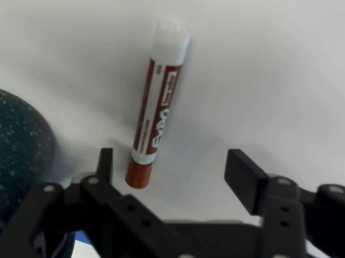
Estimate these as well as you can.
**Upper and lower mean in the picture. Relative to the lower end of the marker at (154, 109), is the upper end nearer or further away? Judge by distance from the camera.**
Nearer.

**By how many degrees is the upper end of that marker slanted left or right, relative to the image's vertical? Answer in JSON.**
{"direction": "right", "degrees": 15}

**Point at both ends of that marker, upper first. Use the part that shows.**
(177, 24) and (134, 188)

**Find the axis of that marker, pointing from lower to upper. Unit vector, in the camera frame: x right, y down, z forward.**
[0.25, -0.81, -0.53]

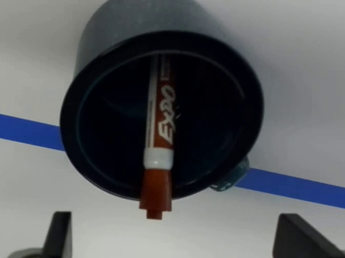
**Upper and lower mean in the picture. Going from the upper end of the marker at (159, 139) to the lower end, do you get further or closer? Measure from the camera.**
Closer.

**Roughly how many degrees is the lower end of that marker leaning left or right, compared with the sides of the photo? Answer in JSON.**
{"direction": "left", "degrees": 4}

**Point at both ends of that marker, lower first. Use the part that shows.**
(153, 219) and (165, 54)

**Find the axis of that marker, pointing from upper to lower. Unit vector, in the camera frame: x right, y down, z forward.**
[-0.06, 0.97, -0.25]

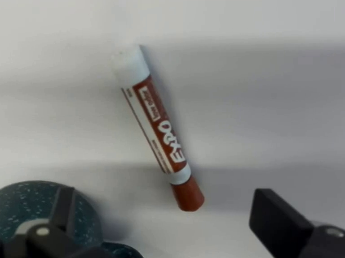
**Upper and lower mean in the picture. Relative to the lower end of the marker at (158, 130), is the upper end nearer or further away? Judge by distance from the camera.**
Nearer.

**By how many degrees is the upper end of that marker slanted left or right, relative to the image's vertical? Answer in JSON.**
{"direction": "left", "degrees": 25}

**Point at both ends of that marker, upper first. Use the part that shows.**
(120, 49) and (195, 210)

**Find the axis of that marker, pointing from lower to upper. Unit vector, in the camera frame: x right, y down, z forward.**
[-0.35, -0.81, -0.47]

